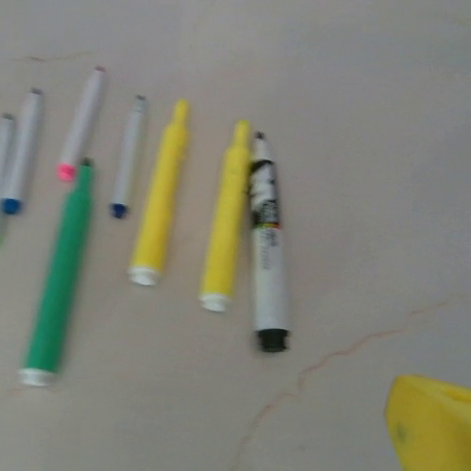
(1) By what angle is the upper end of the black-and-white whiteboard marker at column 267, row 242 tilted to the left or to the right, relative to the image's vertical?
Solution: 4° left
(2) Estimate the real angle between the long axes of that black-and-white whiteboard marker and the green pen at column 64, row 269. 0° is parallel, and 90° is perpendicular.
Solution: 4°
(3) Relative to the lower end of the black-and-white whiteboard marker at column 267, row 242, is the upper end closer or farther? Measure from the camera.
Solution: farther
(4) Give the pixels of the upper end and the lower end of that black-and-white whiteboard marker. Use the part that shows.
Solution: column 260, row 132 and column 274, row 352
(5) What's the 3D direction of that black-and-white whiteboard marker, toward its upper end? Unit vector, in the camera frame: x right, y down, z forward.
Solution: x=-0.03, y=-0.91, z=0.42
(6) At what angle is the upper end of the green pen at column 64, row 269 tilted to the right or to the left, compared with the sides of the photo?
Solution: 13° right
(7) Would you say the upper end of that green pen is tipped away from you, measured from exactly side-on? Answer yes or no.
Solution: yes
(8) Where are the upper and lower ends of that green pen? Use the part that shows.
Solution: column 89, row 159 and column 37, row 386
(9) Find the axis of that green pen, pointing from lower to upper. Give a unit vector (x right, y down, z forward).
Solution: x=0.04, y=-0.89, z=0.45
